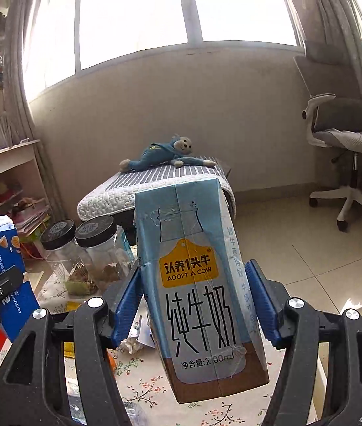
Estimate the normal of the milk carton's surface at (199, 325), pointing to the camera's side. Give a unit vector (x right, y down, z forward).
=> (-0.12, -0.43, -0.90)
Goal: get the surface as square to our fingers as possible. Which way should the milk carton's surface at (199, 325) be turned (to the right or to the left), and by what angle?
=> Turn it 4 deg right.
